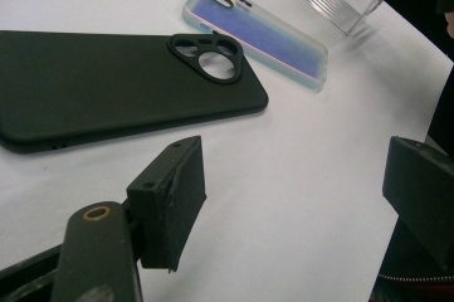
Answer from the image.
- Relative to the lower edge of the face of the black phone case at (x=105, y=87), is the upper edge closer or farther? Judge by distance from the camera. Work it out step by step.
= Normal (right, down, forward): x=0.31, y=-0.48, z=-0.82
Result: Farther
